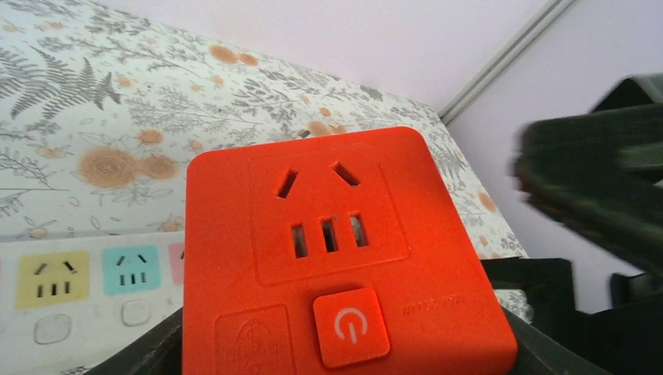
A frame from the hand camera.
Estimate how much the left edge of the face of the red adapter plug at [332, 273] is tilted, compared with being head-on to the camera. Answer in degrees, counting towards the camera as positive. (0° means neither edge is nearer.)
1
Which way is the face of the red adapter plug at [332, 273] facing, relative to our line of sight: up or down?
Up.
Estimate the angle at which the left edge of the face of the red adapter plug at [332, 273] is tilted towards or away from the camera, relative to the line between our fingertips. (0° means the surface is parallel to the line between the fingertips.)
3 deg towards.
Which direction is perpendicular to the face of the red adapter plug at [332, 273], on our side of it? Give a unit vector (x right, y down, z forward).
(0.02, -0.47, -0.88)
